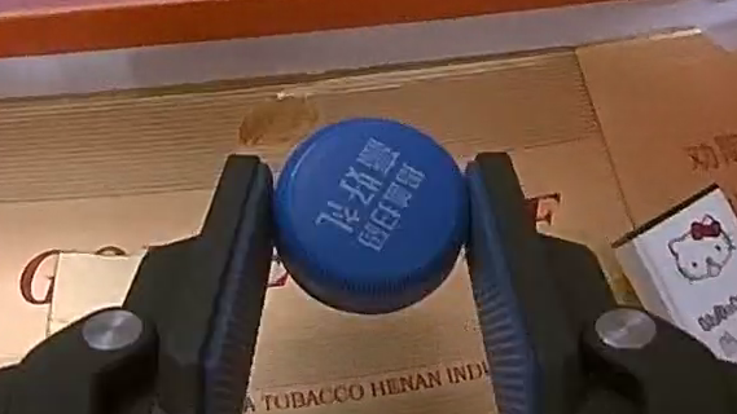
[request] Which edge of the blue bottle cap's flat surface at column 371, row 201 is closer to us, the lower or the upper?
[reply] lower
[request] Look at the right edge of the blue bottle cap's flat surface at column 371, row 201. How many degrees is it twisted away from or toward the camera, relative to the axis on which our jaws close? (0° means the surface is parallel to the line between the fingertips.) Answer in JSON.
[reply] {"direction": "away", "degrees": 3}
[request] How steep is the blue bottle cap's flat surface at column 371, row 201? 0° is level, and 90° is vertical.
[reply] 1 degree
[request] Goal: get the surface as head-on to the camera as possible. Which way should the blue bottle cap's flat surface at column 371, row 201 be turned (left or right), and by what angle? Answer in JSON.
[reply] {"turn": "left", "degrees": 4}
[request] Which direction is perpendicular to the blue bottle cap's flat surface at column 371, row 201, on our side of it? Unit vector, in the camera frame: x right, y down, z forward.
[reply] [0.06, -0.34, -0.94]
